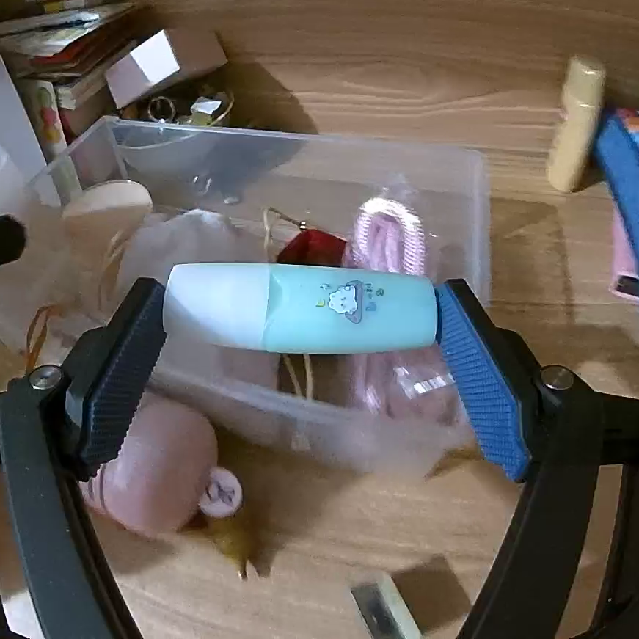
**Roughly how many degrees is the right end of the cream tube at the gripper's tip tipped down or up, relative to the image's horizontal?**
2 degrees down.

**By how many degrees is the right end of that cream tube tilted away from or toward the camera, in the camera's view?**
0 degrees.

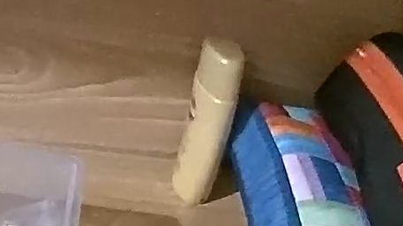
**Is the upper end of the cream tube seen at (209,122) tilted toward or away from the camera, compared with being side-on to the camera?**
Toward.

